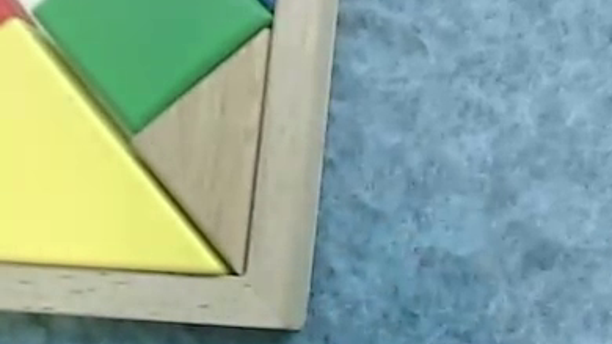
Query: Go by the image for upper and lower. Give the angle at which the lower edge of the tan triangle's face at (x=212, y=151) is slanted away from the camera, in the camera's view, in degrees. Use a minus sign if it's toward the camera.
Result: -15
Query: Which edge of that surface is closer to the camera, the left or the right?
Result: The right edge
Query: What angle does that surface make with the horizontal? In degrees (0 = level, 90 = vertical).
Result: 2°
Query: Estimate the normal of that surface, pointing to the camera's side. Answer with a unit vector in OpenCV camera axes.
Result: [-0.30, -0.21, -0.93]
